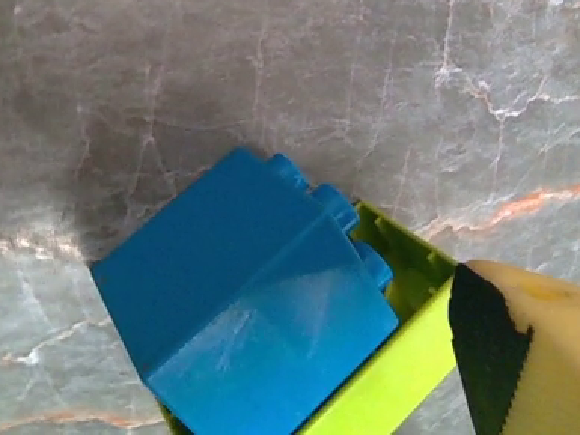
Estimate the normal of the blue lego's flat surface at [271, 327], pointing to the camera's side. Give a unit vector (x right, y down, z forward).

[0.50, 0.39, -0.78]

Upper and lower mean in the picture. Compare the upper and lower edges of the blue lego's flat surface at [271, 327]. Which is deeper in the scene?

the lower edge

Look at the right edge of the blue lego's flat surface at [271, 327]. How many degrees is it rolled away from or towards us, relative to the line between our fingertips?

24 degrees away from us

